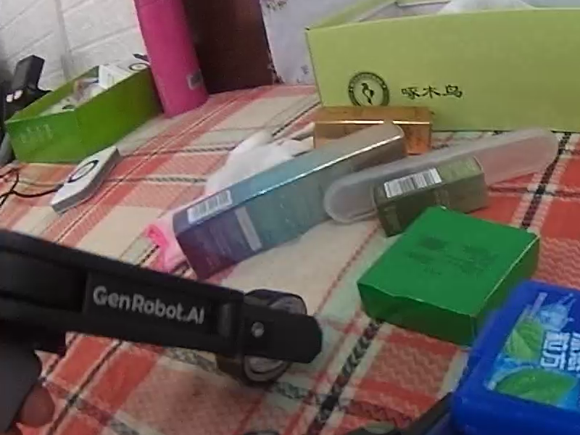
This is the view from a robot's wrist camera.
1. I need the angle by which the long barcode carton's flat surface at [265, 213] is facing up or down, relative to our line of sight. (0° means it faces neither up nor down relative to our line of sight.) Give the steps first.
Normal (right, down, forward): [0.23, 0.55, -0.81]
Result: Down by 33°
